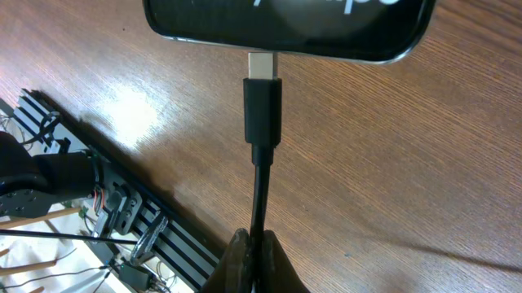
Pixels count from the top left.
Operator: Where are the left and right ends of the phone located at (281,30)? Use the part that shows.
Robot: (145,21) and (424,40)
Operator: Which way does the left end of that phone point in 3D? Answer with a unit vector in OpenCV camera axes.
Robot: (-0.93, -0.20, 0.30)
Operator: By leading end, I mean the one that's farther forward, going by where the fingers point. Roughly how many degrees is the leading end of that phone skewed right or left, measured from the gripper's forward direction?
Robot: left by 69°
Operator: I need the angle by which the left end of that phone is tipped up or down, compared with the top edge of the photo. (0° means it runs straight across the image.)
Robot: up by 4°
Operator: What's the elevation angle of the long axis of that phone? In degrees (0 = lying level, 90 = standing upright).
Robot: 2°
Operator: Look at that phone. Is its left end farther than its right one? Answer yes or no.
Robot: yes
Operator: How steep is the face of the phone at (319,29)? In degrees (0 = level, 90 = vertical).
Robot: 17°
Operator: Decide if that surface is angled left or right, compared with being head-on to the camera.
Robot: left
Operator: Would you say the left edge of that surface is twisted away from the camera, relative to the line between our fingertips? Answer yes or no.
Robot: yes
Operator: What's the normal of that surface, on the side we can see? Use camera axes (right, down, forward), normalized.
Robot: (-0.36, 0.33, -0.87)
